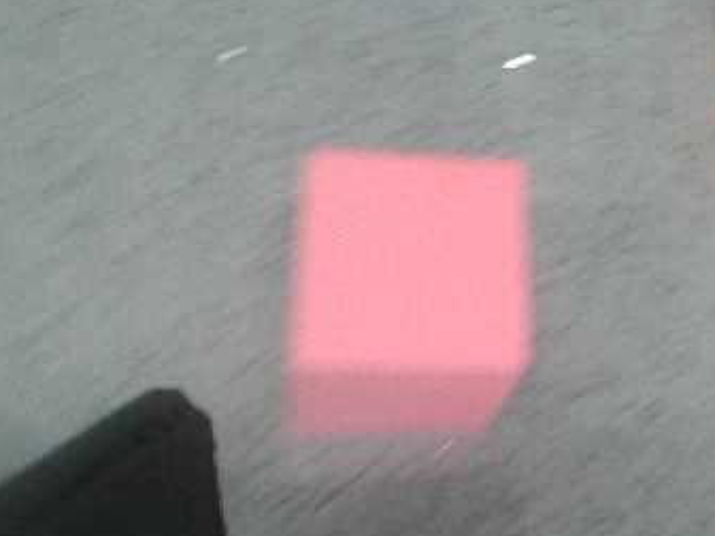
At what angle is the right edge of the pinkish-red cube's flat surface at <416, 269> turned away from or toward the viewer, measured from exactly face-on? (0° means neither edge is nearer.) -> away by 6°
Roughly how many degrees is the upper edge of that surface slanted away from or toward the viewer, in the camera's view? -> away by 24°
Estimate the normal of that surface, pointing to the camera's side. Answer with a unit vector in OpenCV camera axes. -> x=0.04, y=-0.40, z=-0.92
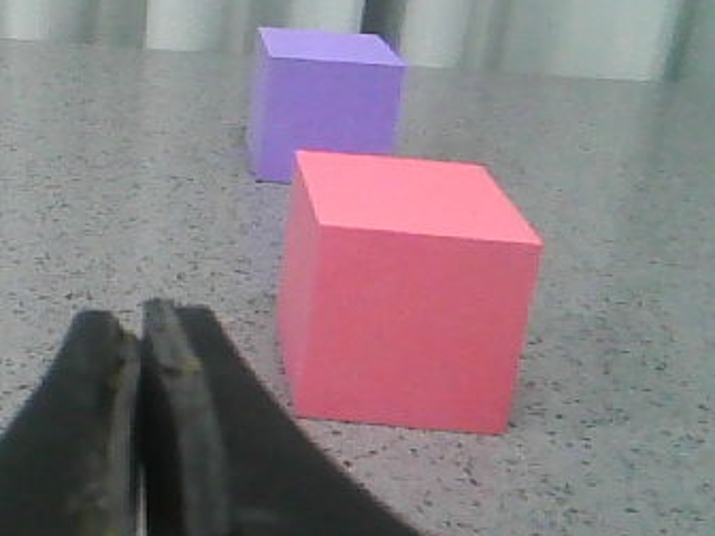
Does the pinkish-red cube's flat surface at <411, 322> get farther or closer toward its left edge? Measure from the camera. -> closer
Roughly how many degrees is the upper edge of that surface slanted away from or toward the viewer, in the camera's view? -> toward by 29°
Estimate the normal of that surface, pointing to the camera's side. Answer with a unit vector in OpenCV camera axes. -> x=0.12, y=0.44, z=-0.89
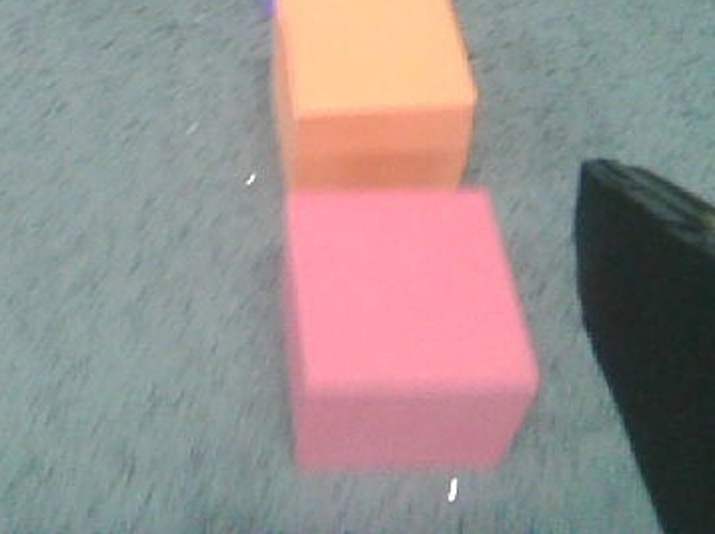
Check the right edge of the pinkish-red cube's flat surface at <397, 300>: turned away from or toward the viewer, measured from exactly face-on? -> away
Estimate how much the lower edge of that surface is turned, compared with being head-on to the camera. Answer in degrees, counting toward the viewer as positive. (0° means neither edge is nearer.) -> 28
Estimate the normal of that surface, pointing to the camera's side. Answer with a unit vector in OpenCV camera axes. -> x=0.10, y=-0.50, z=-0.86
